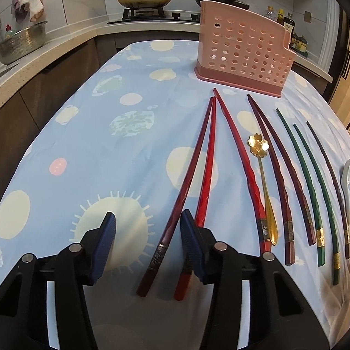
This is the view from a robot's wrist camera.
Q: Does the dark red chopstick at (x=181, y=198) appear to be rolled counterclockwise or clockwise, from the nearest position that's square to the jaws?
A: Clockwise
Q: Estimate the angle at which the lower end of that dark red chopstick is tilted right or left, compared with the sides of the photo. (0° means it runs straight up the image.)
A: Left by 20°
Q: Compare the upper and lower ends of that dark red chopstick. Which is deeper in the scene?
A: The upper end
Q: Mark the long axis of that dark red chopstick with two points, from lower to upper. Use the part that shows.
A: (x=139, y=296) and (x=211, y=96)
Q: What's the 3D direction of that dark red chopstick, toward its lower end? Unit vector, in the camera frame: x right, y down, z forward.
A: [-0.31, 0.79, -0.54]
